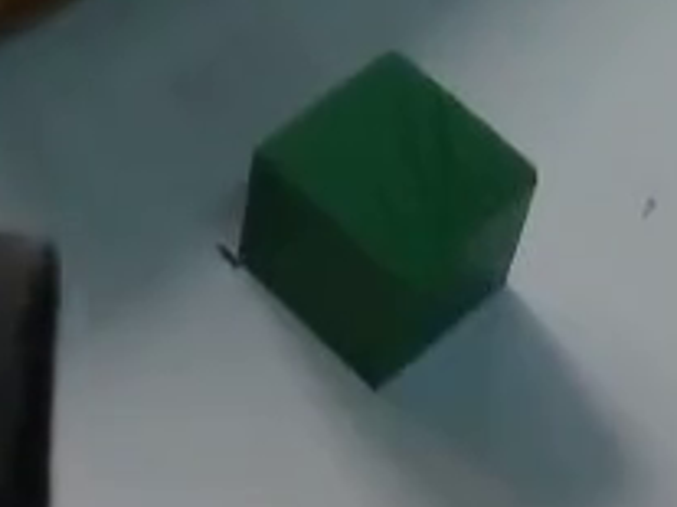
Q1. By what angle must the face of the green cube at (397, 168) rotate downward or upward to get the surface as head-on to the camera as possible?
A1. turn it 34° down

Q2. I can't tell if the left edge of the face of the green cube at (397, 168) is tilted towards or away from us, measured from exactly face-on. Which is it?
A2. towards

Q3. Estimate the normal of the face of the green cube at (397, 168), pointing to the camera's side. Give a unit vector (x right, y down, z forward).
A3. (0.14, -0.52, -0.84)

